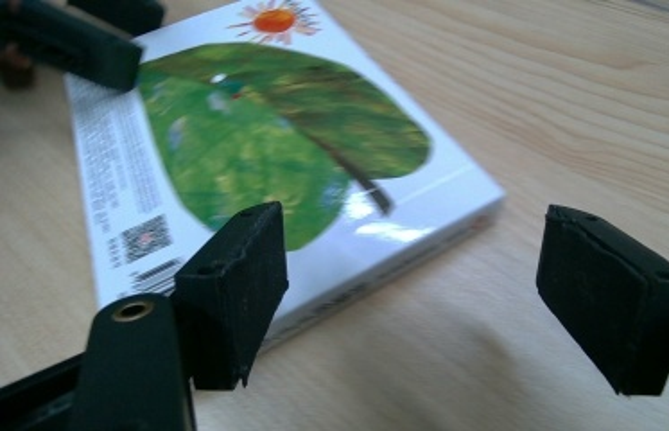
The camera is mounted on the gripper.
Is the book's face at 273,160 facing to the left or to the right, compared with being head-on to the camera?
left
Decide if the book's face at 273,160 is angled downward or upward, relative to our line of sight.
up
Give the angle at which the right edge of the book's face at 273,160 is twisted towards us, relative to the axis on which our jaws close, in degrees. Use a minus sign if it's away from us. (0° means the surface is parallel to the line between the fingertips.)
5
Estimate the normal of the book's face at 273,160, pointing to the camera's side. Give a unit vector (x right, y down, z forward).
[-0.17, -0.52, -0.84]
